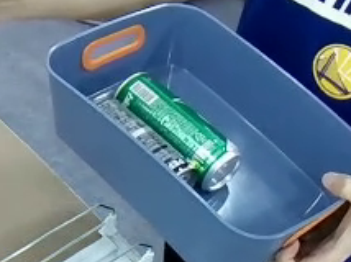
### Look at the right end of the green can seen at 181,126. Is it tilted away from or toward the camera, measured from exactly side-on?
Toward.

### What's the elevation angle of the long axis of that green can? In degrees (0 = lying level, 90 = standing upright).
3°.

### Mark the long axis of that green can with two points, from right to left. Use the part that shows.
235,174 and 125,80

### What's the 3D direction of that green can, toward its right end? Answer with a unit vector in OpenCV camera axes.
[0.69, 0.61, -0.39]

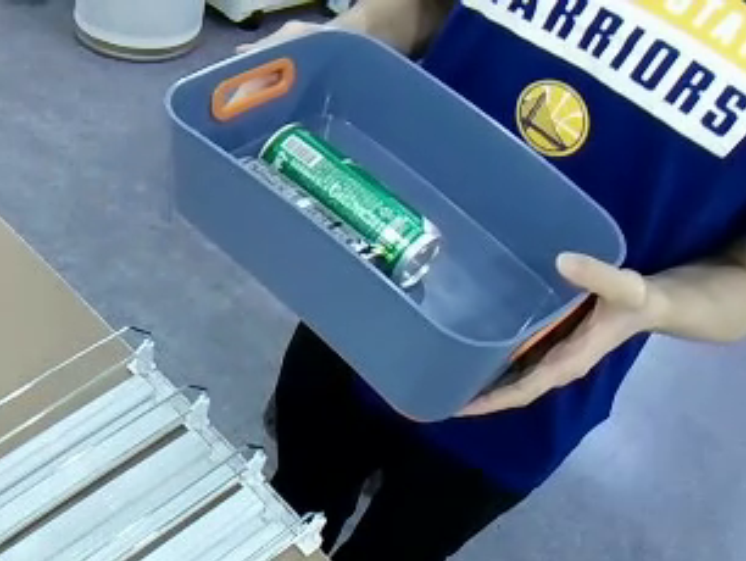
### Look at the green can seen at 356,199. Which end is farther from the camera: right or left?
Left.

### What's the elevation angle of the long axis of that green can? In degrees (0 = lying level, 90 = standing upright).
1°.

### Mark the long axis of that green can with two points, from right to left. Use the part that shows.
434,266 and 274,135

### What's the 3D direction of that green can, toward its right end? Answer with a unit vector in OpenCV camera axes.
[0.69, 0.63, -0.35]

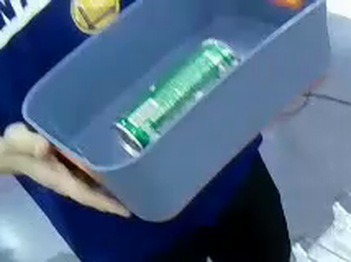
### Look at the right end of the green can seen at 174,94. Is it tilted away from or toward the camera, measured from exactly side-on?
Away.

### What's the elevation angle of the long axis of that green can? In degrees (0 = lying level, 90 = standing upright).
4°.

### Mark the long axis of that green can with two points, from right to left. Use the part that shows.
229,47 and 121,144

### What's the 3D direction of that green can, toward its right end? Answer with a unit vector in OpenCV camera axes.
[0.71, -0.67, 0.21]

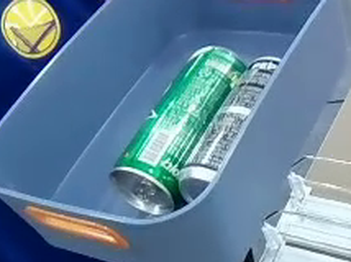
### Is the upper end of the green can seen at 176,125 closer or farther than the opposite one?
Farther.

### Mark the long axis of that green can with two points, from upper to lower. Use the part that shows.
226,48 and 130,204

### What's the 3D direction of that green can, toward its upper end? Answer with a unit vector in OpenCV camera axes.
[0.45, -0.78, 0.44]

